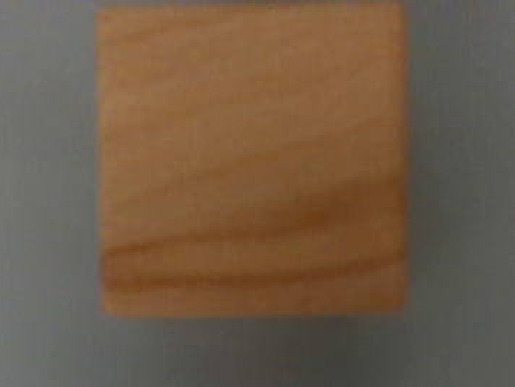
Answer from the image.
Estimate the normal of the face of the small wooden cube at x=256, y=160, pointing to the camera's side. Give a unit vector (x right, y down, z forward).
x=0.02, y=-0.10, z=-0.99

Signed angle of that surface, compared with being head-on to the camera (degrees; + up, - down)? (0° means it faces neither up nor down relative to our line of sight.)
8

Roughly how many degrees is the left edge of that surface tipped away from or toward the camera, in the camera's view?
1° toward

